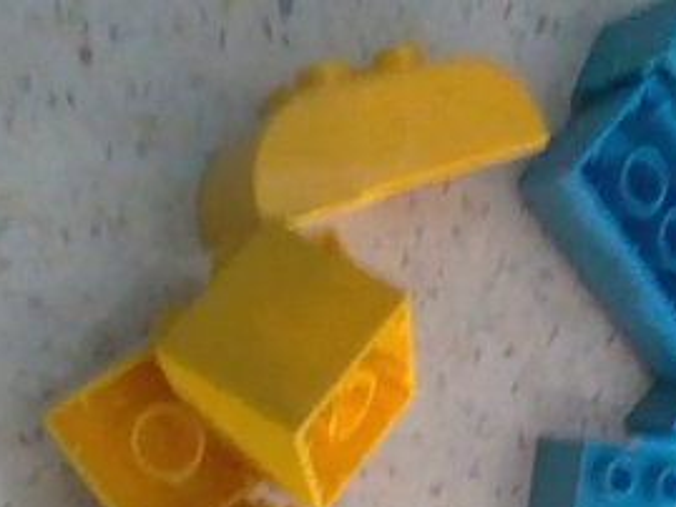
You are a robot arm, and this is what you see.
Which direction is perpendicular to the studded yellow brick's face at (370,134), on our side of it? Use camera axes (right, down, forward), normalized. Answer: (0.38, -0.12, -0.92)
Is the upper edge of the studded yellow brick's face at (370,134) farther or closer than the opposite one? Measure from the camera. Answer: farther
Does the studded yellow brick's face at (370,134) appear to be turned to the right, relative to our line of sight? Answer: yep
